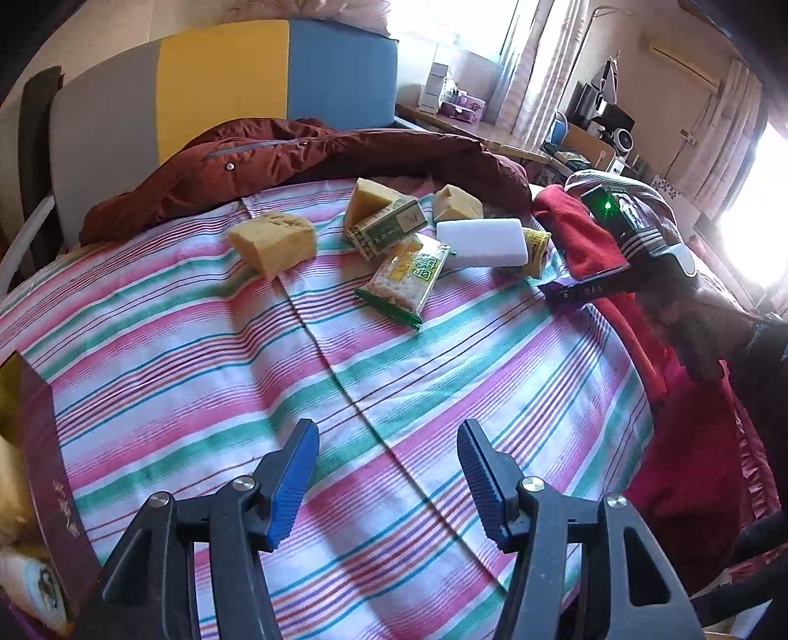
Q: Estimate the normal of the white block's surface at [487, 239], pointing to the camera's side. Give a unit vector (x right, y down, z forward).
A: [-0.25, -0.39, -0.88]
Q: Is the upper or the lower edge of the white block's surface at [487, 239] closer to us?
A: The lower edge.
